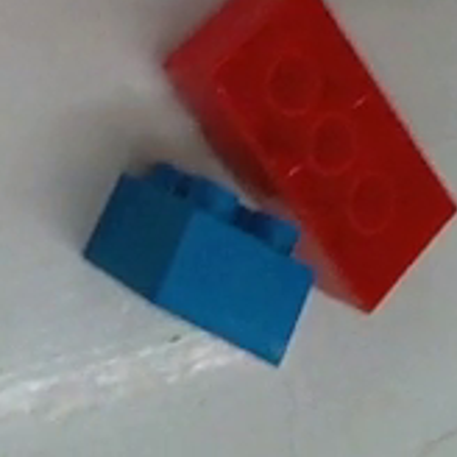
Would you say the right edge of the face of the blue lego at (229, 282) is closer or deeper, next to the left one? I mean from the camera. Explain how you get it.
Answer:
Normal (right, down, forward): [0.49, 0.27, -0.83]
Result: Deeper
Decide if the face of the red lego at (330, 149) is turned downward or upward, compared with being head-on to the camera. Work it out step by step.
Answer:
Normal (right, down, forward): [0.51, 0.21, -0.83]
Result: Downward
